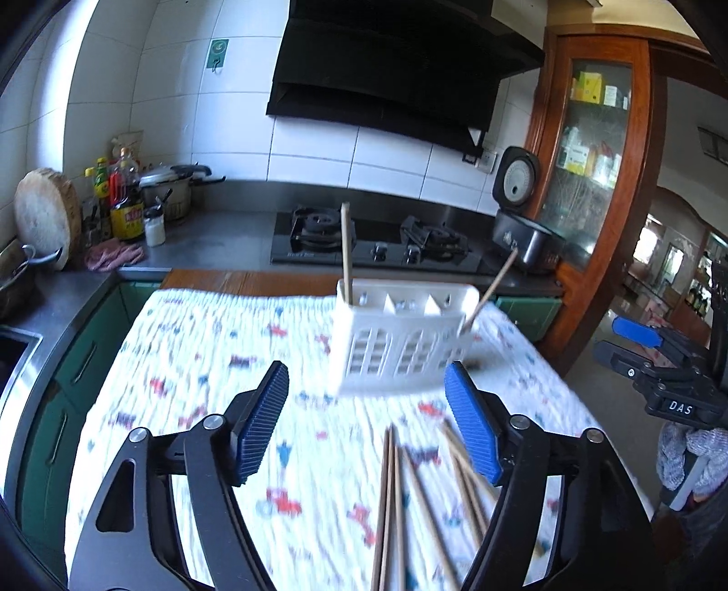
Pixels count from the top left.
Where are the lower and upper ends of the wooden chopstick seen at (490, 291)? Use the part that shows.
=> (460, 333) and (517, 248)
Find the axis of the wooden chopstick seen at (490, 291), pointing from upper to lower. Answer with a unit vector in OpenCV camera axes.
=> x=-0.59, y=0.80, z=0.08
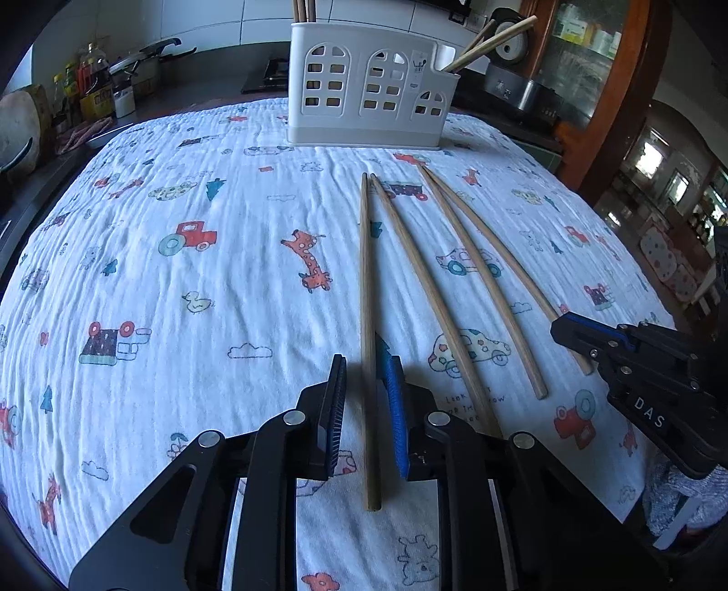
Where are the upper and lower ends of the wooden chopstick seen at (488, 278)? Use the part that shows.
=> (417, 165) and (543, 398)
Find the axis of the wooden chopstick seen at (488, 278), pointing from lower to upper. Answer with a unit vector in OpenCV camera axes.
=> x=-0.19, y=-0.80, z=0.58
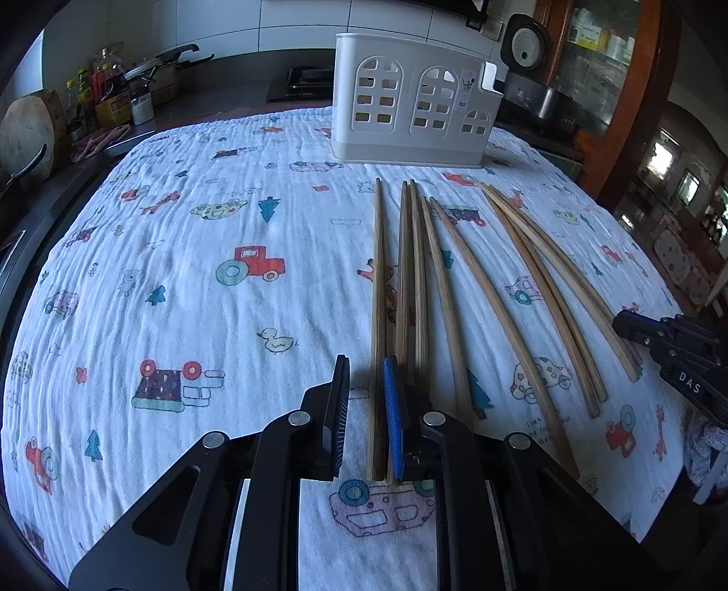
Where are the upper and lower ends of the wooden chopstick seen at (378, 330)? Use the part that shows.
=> (379, 177) and (375, 481)
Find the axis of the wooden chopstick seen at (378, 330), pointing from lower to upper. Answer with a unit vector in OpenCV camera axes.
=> x=0.04, y=-0.79, z=0.61
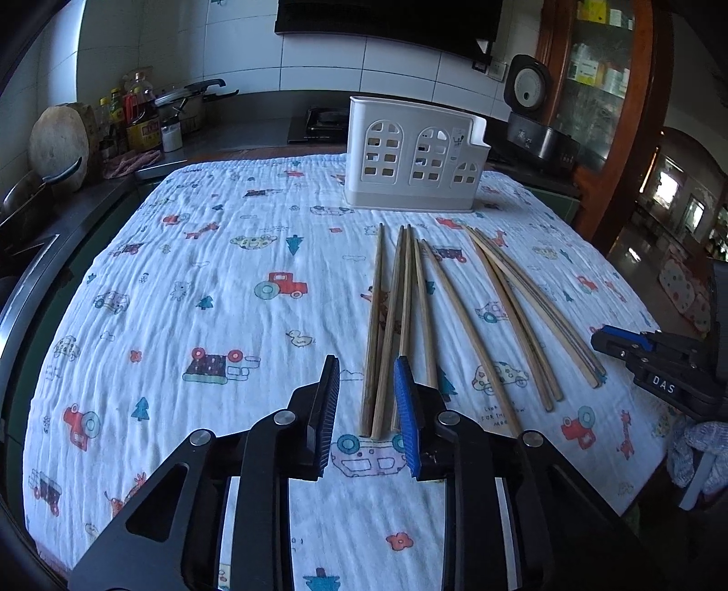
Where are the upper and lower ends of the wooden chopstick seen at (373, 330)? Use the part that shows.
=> (380, 223) and (366, 437)
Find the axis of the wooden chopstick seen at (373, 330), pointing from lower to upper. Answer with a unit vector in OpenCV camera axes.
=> x=0.08, y=-0.71, z=0.70
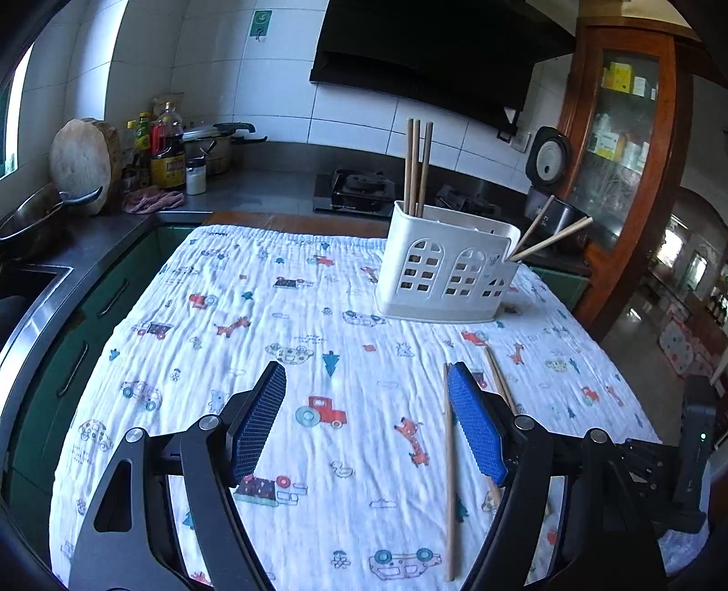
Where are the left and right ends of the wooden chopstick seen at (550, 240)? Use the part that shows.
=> (507, 262) and (592, 218)
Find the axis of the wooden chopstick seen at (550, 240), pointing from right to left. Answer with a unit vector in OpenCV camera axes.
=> x=-0.55, y=0.34, z=0.76
